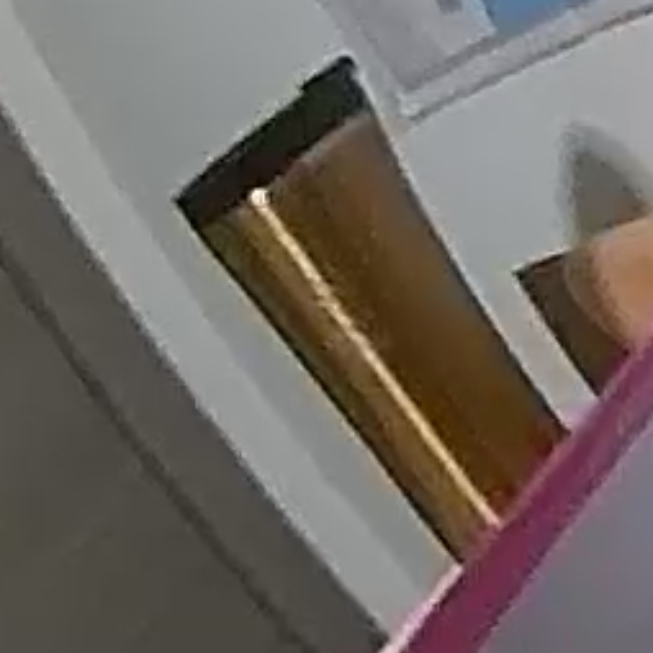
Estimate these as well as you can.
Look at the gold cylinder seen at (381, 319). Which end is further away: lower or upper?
Lower
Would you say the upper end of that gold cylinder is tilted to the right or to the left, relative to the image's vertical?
Left
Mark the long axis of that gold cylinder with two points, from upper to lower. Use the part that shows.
(255, 119) and (518, 512)
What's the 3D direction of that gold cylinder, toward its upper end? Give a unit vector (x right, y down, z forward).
[-0.58, -0.78, -0.24]
